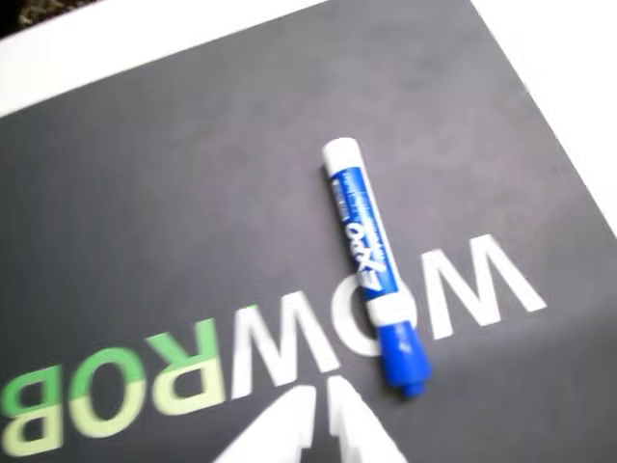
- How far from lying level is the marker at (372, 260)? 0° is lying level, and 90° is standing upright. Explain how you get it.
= Ends: lower (414, 395); upper (335, 139)
Axis, upper to lower (right, down, forward): (0.23, 0.91, -0.33)
Up: (-0.12, -0.26, -0.96)
Result: 3 degrees
